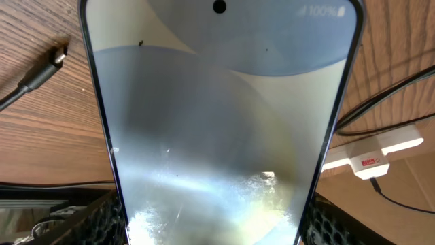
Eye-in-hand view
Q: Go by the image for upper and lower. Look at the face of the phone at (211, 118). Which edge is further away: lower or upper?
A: The lower edge
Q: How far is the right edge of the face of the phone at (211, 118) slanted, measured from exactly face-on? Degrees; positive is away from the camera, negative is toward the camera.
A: -5
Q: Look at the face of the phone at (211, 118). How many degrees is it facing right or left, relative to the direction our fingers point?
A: 3° left
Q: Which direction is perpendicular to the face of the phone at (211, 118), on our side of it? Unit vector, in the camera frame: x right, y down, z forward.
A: x=-0.05, y=0.40, z=-0.92
